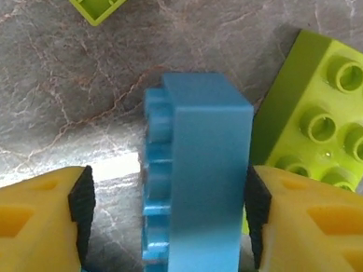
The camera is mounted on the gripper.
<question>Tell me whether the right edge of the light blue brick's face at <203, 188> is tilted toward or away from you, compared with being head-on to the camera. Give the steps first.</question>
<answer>Normal (right, down, forward): x=0.15, y=0.41, z=-0.90
Result: away from me</answer>
